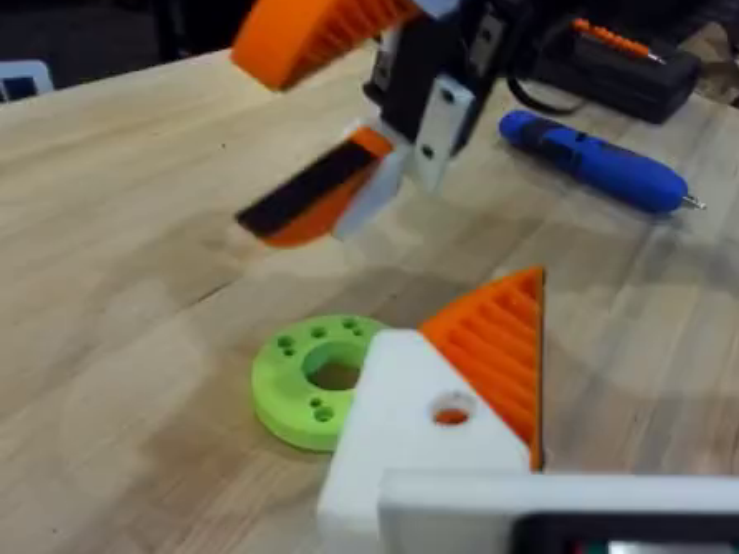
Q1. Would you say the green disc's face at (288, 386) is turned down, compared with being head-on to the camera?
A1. nope

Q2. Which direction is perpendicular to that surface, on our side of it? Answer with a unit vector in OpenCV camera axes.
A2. [0.02, -0.78, -0.63]

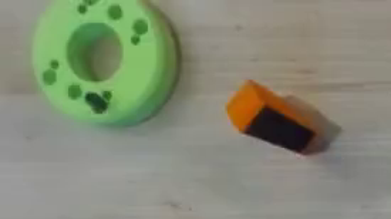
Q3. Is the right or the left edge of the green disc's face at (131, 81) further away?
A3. left

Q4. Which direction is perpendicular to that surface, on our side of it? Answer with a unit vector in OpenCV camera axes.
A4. [-0.49, -0.19, -0.85]

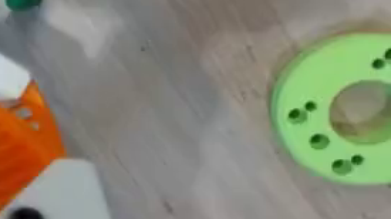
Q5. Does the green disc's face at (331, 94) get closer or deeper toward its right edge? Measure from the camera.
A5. deeper

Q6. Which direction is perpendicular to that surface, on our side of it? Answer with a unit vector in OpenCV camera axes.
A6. [0.11, 0.20, -0.97]

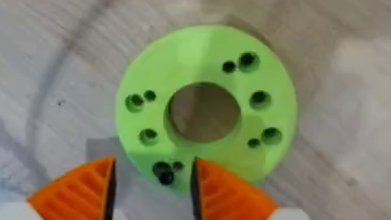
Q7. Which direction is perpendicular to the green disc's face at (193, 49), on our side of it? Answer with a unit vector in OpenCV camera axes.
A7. [-0.05, 0.24, -0.97]

